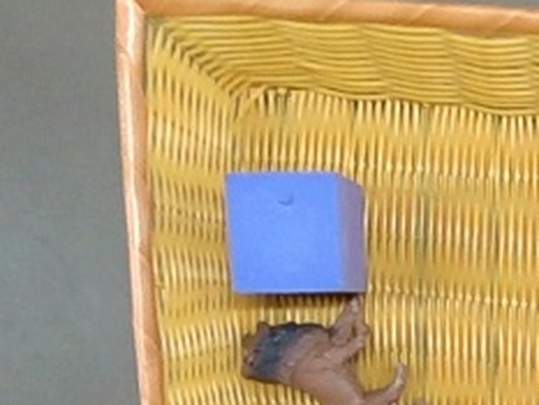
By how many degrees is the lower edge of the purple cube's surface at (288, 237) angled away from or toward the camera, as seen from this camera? toward the camera by 6 degrees
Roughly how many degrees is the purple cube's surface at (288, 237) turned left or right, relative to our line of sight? left by 16 degrees
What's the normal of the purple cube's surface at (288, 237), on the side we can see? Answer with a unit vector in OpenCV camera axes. [-0.28, -0.13, -0.95]
